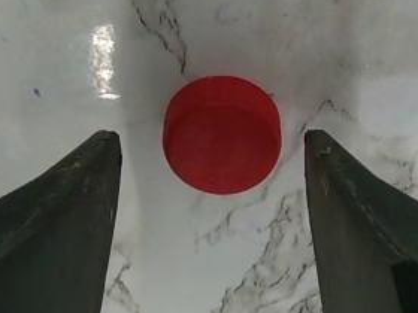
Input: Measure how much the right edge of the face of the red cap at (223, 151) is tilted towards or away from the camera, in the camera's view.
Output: 1 degree away from the camera
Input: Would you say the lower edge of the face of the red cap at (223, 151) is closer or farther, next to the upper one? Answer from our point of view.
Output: farther
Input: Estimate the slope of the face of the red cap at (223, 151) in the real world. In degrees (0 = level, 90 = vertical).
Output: 3 degrees
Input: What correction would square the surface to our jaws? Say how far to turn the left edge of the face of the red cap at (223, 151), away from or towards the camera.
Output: turn it 2 degrees away from the camera
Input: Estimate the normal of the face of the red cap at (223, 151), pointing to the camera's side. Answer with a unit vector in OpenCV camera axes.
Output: (0.00, 0.56, -0.83)
